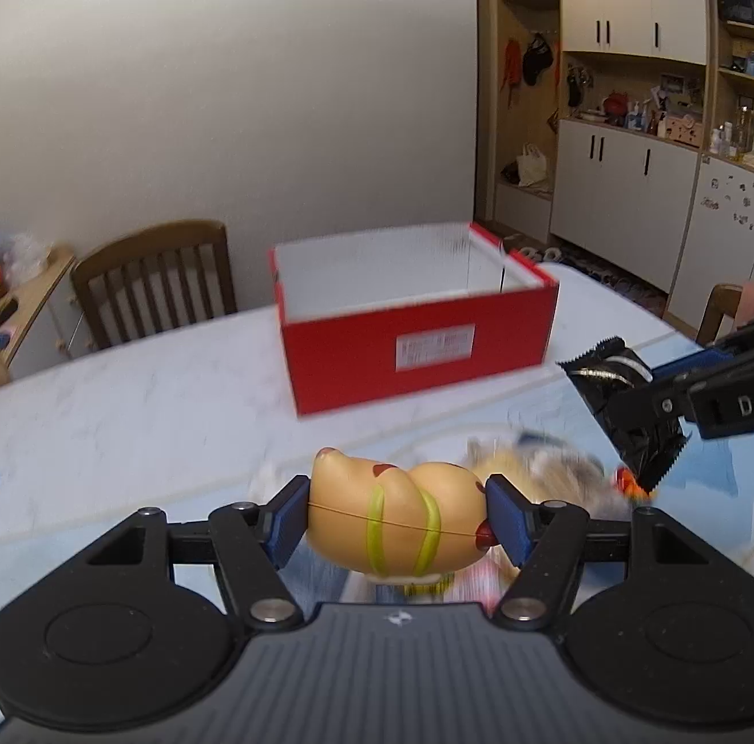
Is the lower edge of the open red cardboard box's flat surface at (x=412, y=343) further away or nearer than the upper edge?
Further away
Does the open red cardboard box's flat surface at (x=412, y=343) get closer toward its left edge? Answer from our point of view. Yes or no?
Yes
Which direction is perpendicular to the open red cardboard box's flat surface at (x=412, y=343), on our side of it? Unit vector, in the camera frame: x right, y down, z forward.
x=0.26, y=0.61, z=-0.75
